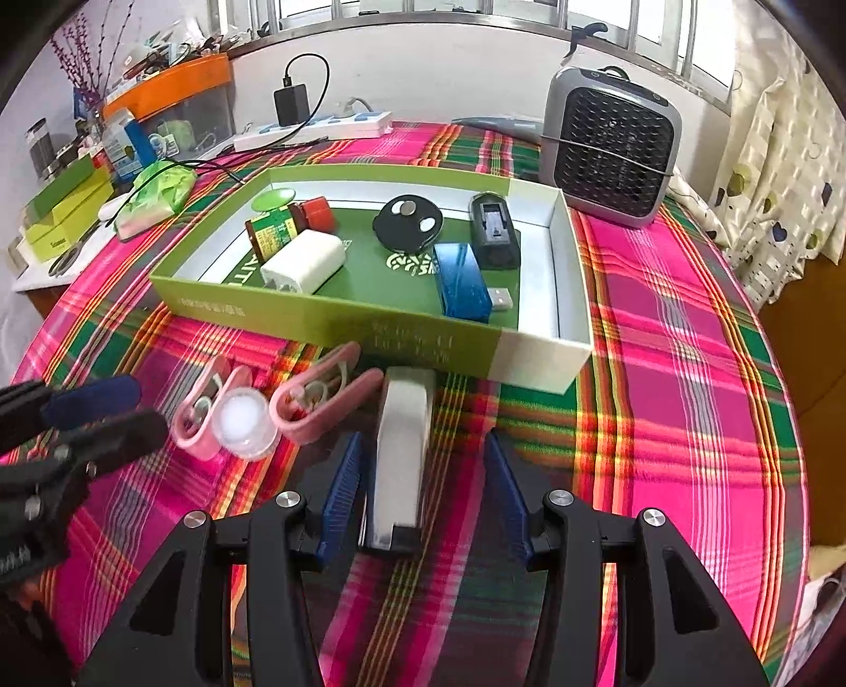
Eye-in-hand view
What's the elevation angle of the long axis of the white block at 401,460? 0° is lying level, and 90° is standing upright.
2°
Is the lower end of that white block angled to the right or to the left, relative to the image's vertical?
To the left
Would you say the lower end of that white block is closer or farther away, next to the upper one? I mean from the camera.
Closer
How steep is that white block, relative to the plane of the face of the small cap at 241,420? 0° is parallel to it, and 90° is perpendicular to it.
2°
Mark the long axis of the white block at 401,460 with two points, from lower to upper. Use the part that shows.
388,553 and 416,367
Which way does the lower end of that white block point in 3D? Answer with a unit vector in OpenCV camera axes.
x=-0.12, y=0.80, z=-0.59
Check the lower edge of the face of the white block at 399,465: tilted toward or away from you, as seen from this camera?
Toward me
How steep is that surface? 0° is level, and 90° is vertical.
3°
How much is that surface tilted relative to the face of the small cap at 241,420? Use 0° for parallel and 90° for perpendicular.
1°
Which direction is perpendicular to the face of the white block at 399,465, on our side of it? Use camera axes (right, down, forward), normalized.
x=0.03, y=-0.59, z=-0.81
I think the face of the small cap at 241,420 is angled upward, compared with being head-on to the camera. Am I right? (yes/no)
Yes
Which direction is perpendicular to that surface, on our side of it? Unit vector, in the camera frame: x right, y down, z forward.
x=0.03, y=-0.57, z=-0.82
